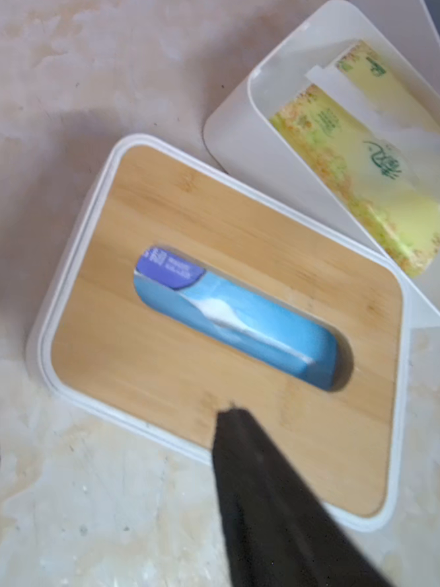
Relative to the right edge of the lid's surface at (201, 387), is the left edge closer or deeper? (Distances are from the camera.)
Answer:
Closer.
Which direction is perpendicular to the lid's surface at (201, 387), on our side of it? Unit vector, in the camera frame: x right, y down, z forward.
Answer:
(0.48, -0.13, -0.87)
